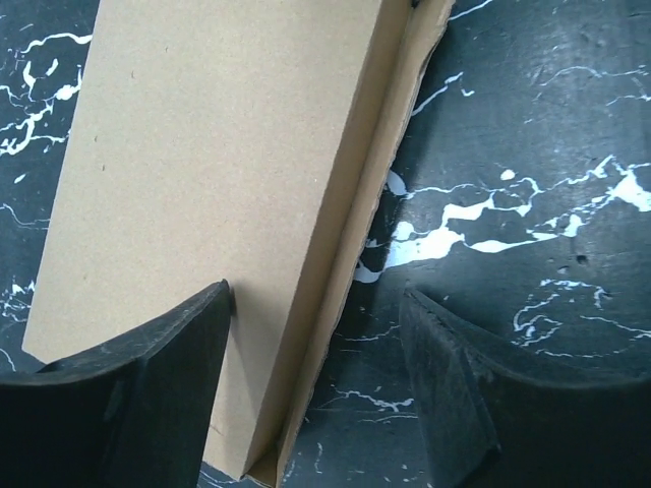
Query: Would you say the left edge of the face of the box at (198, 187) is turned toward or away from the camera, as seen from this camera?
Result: Away
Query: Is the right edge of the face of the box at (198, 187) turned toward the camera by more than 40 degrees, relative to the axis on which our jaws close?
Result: No
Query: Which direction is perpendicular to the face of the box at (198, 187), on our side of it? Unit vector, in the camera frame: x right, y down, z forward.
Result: x=-0.34, y=-0.02, z=-0.94
